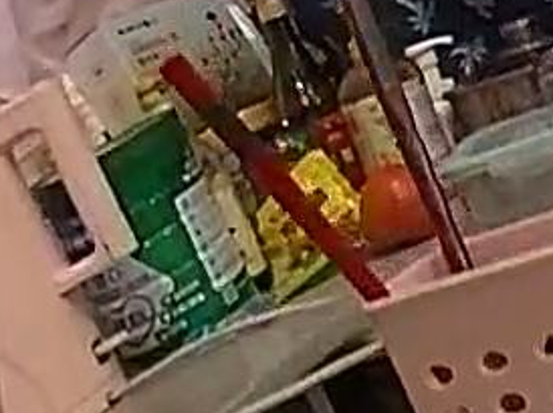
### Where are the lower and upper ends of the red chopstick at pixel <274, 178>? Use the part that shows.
<385, 300> and <165, 60>

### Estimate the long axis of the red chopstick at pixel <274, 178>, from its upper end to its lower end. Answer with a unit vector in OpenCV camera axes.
(0.66, 0.73, 0.20)

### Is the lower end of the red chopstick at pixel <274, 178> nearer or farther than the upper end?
Farther

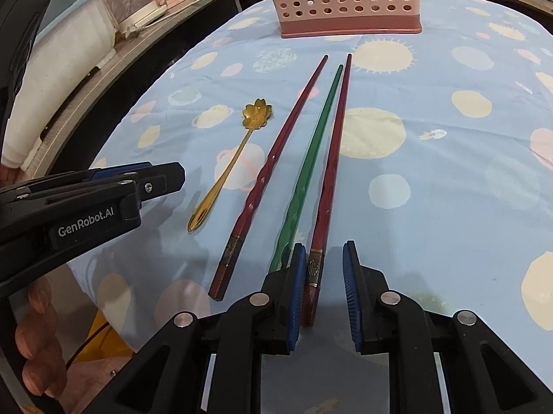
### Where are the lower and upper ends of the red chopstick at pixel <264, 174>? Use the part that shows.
<214, 299> and <327, 55>

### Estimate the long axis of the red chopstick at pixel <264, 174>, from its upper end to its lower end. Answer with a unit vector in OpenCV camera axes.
(-0.35, 0.87, -0.35)

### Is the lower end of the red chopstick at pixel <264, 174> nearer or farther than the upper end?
Nearer

